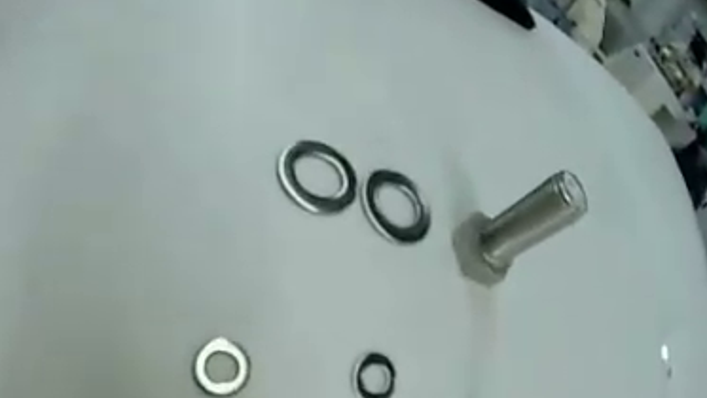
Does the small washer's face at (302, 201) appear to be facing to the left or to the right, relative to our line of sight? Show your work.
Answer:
Normal (right, down, forward): (0.41, -0.50, -0.76)
Result: right
